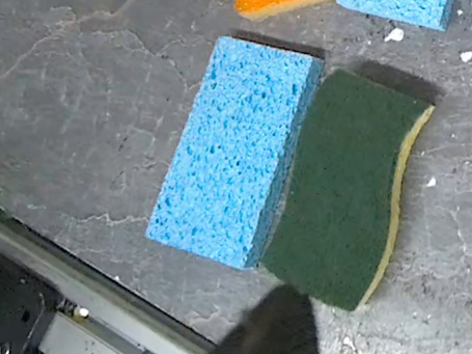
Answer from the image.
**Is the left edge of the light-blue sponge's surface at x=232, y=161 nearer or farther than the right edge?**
farther

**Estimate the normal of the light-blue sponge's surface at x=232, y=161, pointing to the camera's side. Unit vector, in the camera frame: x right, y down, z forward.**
(-0.61, -0.09, -0.79)

